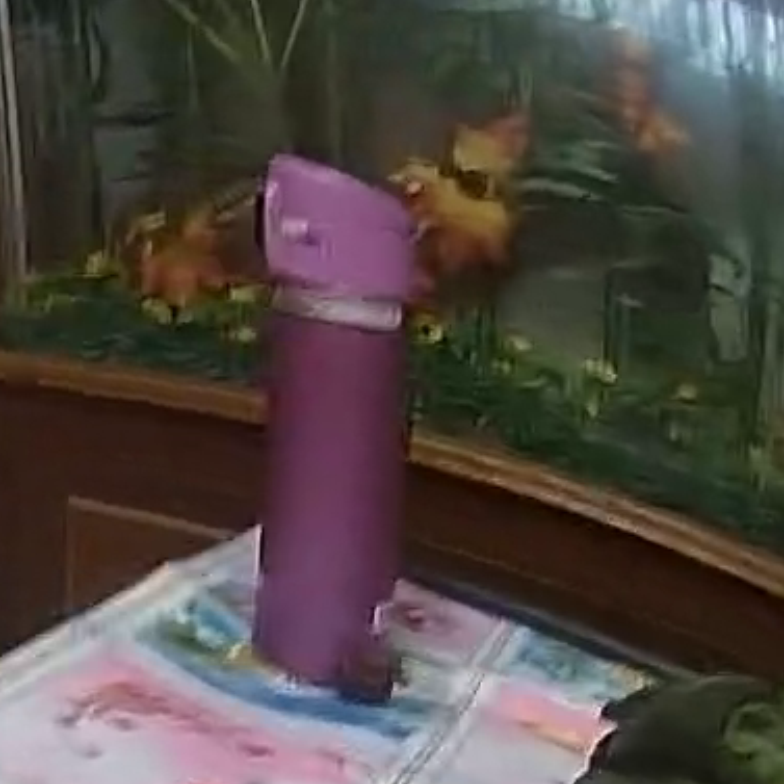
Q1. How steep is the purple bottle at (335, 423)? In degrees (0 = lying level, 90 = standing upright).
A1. 85°

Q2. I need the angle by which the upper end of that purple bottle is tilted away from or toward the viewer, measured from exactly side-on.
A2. toward the viewer by 10°

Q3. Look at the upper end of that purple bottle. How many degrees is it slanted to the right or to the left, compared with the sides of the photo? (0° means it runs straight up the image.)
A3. to the right by 2°

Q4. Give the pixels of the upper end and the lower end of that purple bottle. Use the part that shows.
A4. (334, 160) and (314, 689)

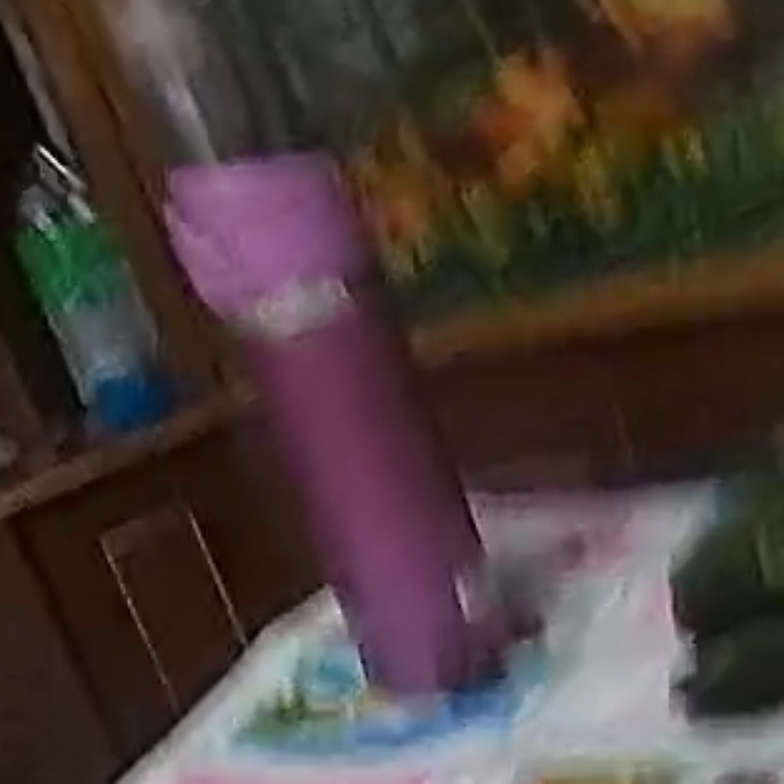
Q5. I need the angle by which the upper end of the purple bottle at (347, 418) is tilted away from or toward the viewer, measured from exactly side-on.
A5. toward the viewer by 12°

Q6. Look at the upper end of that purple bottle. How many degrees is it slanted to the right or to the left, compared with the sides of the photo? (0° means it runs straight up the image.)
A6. to the left by 21°

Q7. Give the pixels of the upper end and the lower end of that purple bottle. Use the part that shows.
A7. (240, 145) and (451, 694)

